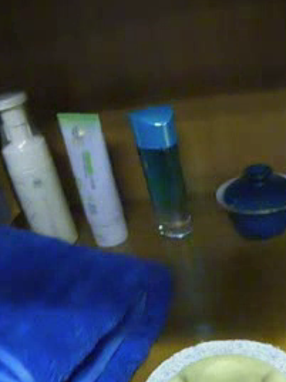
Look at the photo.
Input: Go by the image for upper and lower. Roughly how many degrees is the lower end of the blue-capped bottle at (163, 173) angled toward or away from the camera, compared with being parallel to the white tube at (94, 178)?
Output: 10° away from the camera
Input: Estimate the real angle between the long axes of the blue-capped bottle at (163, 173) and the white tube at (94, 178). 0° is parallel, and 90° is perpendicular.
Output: 10°
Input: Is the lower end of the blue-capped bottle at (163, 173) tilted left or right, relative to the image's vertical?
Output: Right
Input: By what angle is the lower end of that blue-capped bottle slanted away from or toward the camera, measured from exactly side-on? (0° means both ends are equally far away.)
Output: 23° away from the camera
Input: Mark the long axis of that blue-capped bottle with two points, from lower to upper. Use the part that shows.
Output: (177, 240) and (150, 107)
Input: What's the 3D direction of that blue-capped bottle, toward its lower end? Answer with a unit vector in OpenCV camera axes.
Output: x=0.19, y=0.89, z=0.42
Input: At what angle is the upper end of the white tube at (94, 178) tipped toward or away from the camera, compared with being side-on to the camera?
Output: 12° toward the camera
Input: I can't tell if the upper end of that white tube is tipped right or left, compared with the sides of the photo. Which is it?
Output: Left
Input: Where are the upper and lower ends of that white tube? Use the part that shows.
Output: (76, 109) and (114, 247)
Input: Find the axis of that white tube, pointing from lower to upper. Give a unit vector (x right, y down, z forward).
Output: x=-0.21, y=-0.94, z=-0.26
